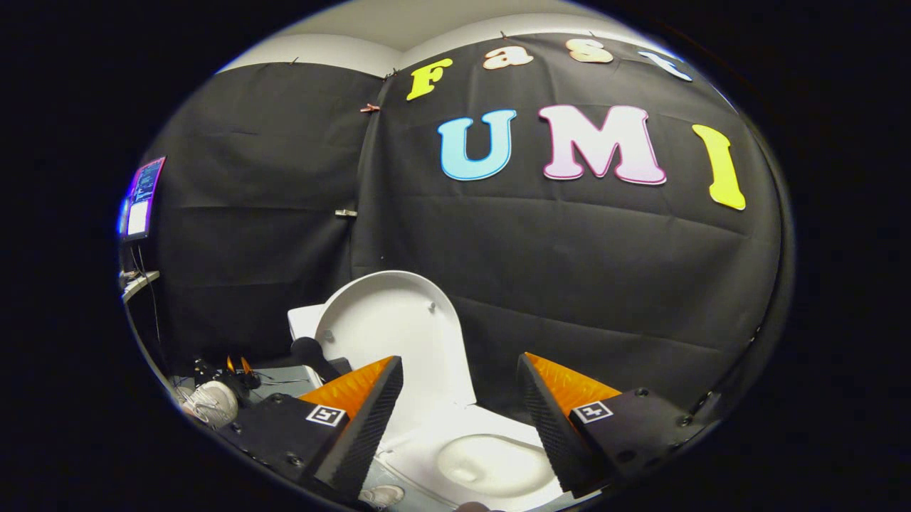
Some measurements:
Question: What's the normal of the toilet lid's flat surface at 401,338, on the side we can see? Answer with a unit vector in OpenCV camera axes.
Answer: x=0.74, y=-0.04, z=-0.68

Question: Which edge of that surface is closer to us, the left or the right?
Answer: left

